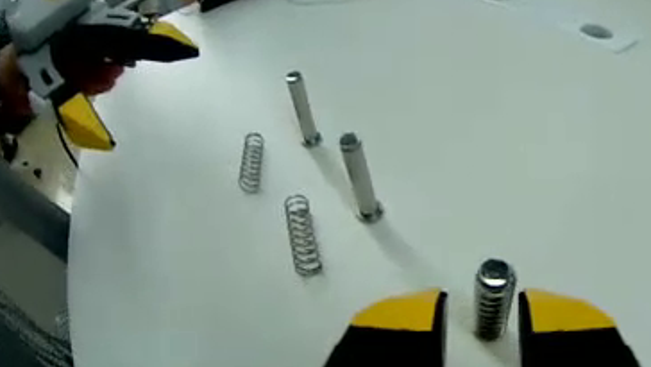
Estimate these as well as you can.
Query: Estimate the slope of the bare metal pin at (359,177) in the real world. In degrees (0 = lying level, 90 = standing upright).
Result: 89 deg
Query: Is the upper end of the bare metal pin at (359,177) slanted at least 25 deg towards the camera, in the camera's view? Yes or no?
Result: yes
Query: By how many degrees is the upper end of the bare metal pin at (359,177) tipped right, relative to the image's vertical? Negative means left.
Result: -16
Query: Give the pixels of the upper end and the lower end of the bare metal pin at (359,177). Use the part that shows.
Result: (347,132) and (373,222)
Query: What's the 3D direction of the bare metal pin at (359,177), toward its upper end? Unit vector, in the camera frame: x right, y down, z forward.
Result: x=-0.26, y=-0.68, z=-0.68
